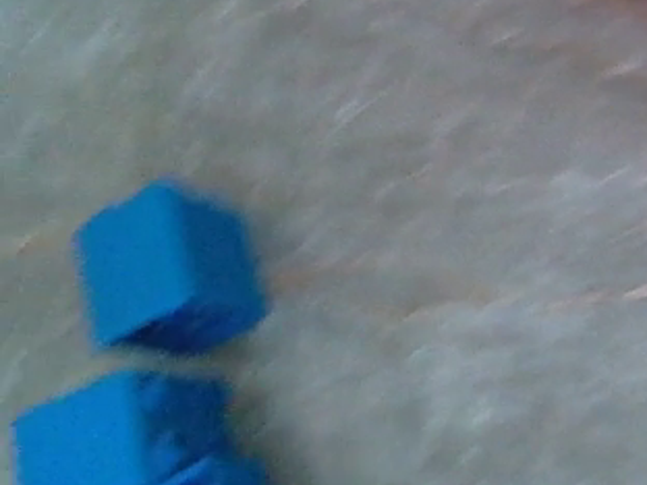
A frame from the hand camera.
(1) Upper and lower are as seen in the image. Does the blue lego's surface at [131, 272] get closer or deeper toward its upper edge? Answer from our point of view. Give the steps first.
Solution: Normal (right, down, forward): [-0.57, -0.26, -0.78]
Result: Deeper.
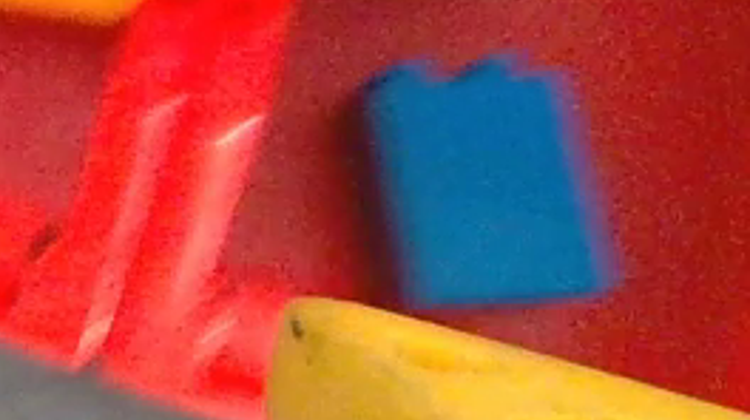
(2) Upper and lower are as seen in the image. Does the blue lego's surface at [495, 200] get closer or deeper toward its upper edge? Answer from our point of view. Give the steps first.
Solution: Normal (right, down, forward): [0.25, -0.16, -0.96]
Result: Deeper.
